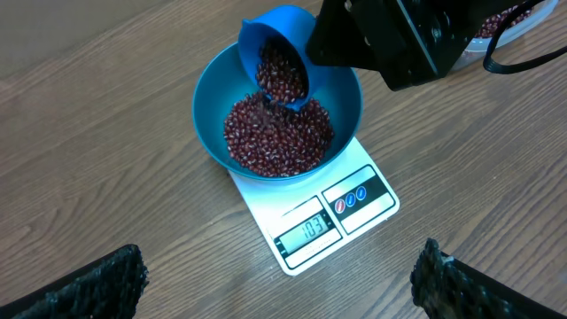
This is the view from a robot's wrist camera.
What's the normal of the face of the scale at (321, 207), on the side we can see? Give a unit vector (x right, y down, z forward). [-0.03, -0.28, -0.96]
